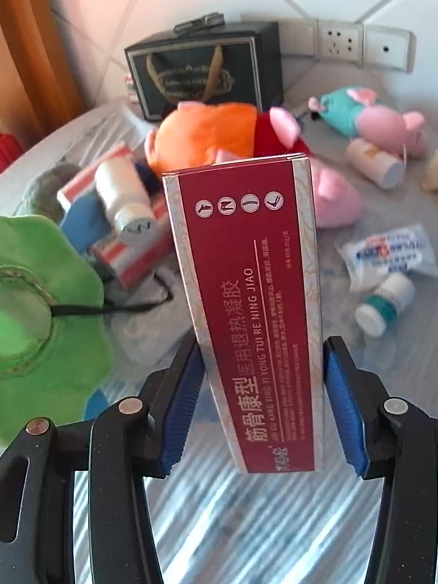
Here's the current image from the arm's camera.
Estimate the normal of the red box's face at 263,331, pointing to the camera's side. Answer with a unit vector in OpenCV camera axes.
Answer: x=-0.12, y=0.35, z=-0.93
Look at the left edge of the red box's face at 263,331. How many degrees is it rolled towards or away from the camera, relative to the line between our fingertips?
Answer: 0 degrees
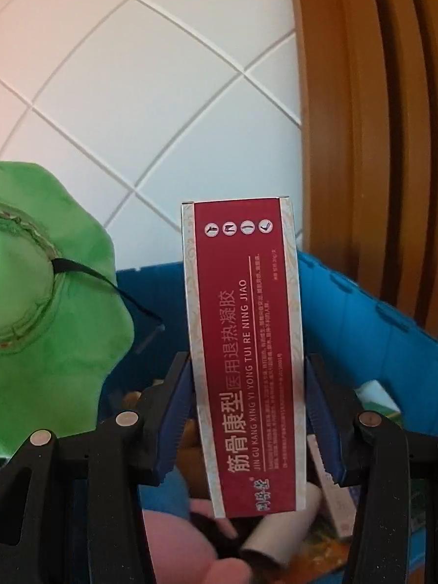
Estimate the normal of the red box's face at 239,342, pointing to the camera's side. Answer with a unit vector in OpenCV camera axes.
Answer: x=-0.07, y=0.02, z=-1.00
